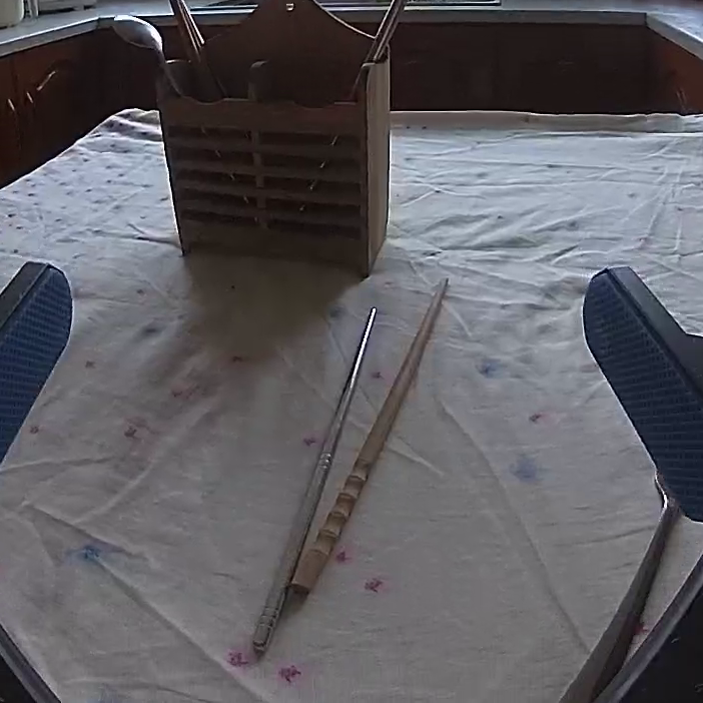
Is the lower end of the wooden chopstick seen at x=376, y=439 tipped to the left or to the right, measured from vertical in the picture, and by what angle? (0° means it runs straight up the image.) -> 26° to the left
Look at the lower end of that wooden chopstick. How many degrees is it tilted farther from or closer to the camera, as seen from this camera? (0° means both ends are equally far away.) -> 47° closer to the camera
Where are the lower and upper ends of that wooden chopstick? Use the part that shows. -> x=297, y=591 and x=446, y=278
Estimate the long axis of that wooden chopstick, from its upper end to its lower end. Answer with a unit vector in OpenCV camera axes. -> (-0.33, 0.57, -0.75)
